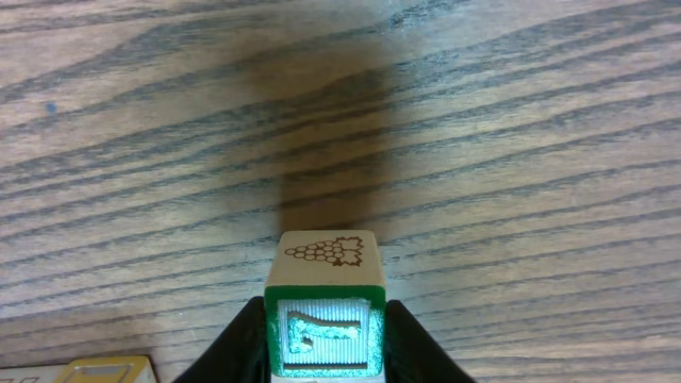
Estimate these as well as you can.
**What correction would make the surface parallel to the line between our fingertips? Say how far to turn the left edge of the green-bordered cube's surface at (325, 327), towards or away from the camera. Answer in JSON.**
{"turn": "away", "degrees": 1}

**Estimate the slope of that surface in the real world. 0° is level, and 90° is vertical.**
6°.

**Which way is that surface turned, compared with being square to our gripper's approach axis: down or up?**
Up.

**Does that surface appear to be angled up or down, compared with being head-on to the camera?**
Down.

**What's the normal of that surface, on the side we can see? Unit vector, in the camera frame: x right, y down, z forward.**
x=0.02, y=0.22, z=-0.97

